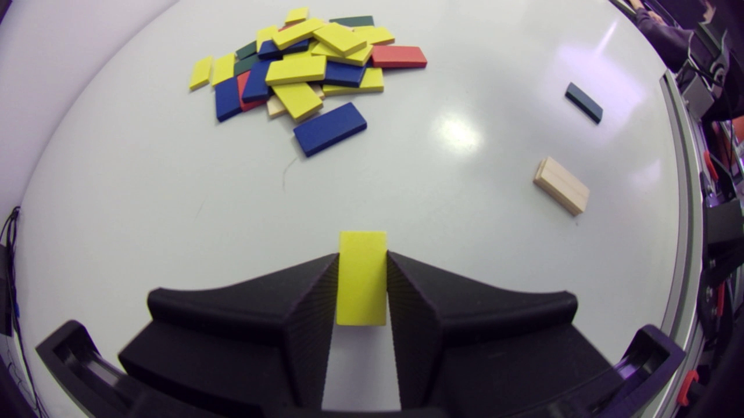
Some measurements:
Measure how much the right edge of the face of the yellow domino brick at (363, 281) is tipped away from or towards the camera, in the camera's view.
1 degree away from the camera
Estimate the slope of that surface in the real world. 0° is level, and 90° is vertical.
8 degrees
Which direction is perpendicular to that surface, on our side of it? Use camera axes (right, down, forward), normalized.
[0.05, -0.21, -0.98]
